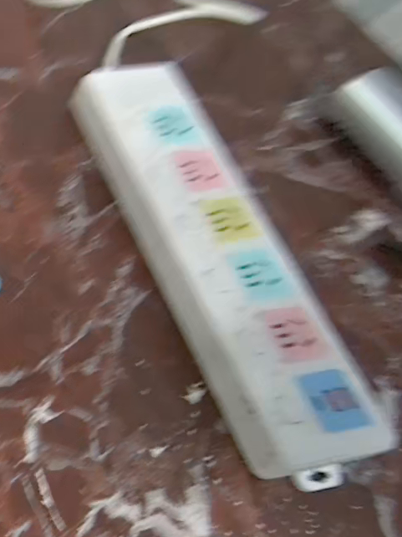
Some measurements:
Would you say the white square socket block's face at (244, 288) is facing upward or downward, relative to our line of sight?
Up.

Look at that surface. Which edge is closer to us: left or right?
Left.

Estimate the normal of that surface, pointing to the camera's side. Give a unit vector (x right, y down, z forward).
(0.54, -0.50, -0.68)

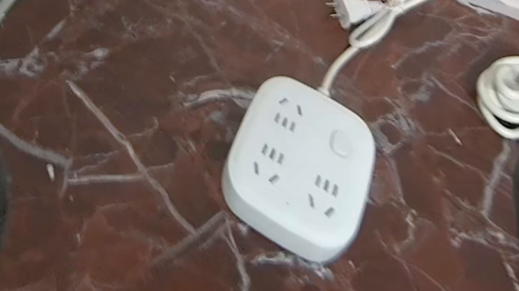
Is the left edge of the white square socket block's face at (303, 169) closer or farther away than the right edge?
Closer.

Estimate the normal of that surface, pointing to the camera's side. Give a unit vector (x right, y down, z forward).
(0.21, -0.42, -0.89)

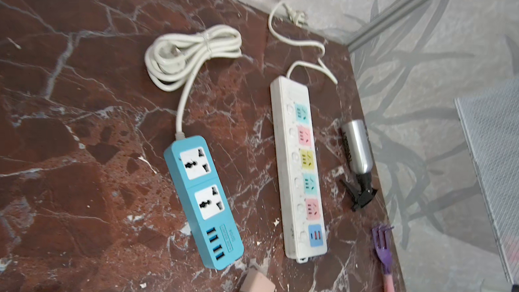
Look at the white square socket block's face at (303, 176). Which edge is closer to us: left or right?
Left.

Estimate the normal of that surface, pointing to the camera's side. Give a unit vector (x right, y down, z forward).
(0.63, -0.29, -0.72)

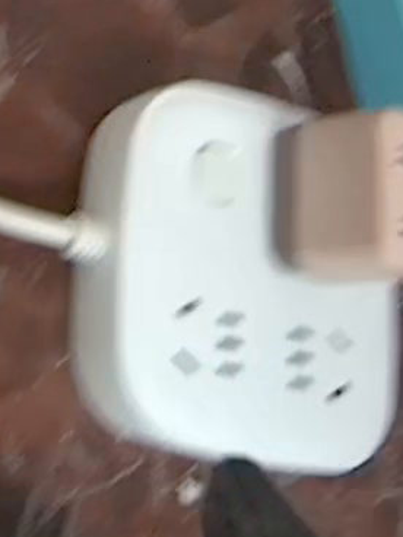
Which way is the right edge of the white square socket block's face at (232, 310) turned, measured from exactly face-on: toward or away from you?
Away.

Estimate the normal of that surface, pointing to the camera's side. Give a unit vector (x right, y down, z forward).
(0.58, -0.05, -0.81)

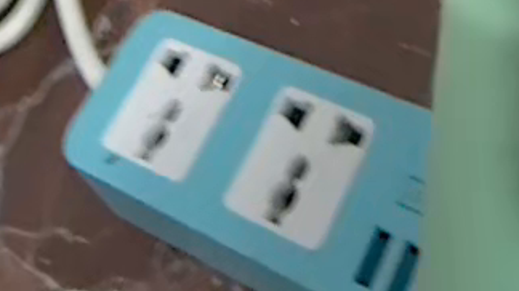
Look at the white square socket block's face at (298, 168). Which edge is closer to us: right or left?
Right.

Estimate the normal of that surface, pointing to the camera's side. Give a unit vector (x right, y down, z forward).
(-0.42, -0.45, -0.79)

